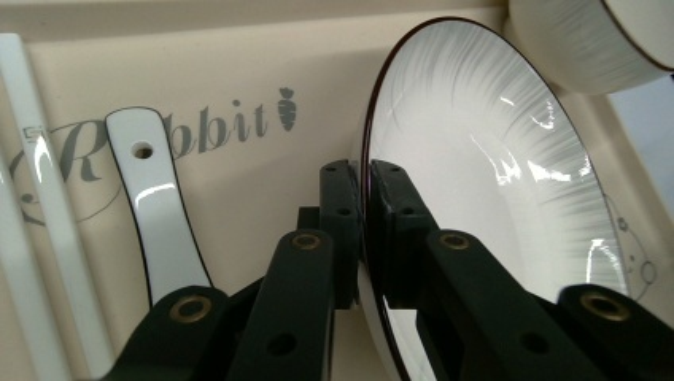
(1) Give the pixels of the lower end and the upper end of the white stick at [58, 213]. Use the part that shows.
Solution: [104, 374] and [4, 34]
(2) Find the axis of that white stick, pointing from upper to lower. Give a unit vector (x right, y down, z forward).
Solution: (0.33, 0.94, -0.08)
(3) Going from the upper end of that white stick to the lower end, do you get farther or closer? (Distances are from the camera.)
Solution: Closer
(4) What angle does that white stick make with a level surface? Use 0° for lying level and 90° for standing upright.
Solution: 1 deg
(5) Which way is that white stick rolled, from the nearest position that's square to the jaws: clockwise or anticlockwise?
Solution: Anticlockwise
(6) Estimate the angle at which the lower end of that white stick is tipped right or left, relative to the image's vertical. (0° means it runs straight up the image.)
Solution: 16 deg right
